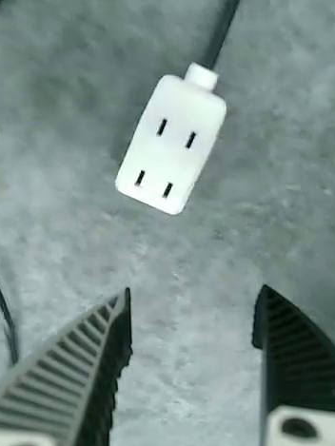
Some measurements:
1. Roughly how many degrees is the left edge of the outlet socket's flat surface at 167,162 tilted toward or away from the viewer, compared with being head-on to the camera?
away from the viewer by 6 deg
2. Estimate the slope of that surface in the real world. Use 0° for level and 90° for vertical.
1 deg
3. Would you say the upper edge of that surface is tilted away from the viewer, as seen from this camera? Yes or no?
no
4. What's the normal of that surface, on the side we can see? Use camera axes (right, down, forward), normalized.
x=-0.10, y=0.28, z=-0.96
